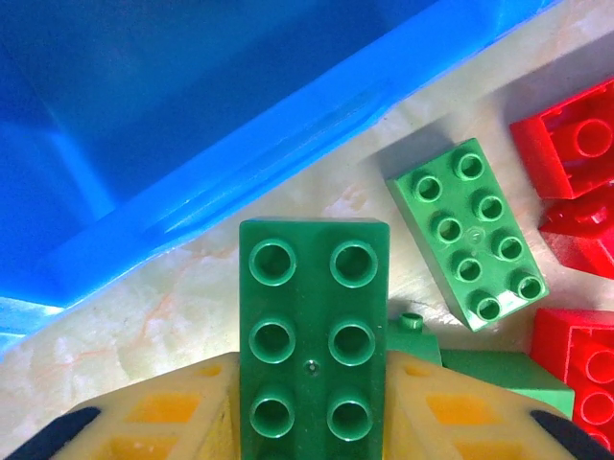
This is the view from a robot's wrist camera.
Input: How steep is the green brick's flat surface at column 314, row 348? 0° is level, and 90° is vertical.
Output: 6°
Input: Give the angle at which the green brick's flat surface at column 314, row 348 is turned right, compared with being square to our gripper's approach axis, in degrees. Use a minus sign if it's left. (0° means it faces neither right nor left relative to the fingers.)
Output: -2
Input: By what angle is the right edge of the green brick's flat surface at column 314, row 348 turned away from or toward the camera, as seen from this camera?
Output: toward by 2°
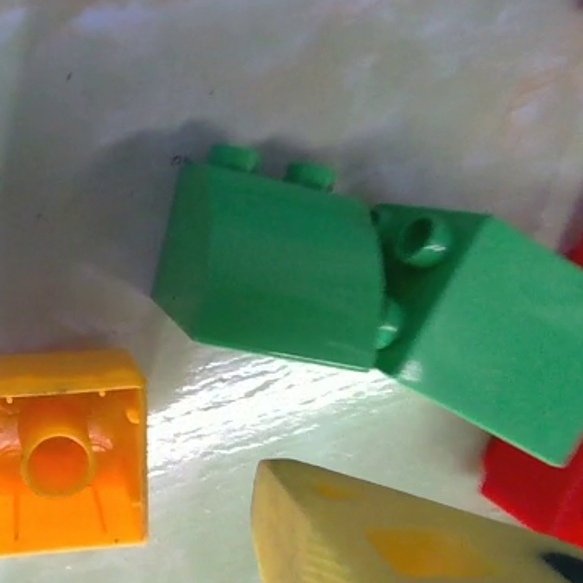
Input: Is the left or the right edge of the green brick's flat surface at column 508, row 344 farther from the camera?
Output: right
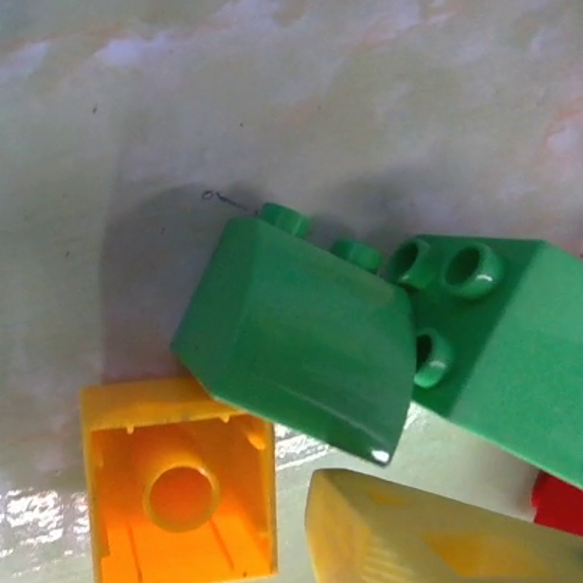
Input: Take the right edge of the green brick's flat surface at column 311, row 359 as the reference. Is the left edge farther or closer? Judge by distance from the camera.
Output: closer
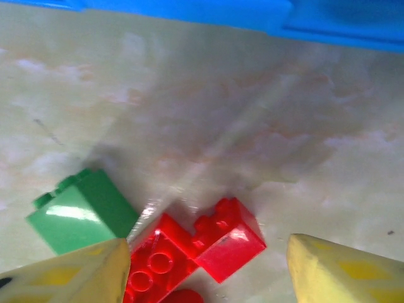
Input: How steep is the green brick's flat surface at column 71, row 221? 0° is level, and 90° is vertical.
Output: 0°
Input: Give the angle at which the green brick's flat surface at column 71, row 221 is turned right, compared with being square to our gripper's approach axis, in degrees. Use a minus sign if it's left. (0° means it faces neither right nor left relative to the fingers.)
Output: -1
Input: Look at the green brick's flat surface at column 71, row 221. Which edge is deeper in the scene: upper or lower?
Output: lower
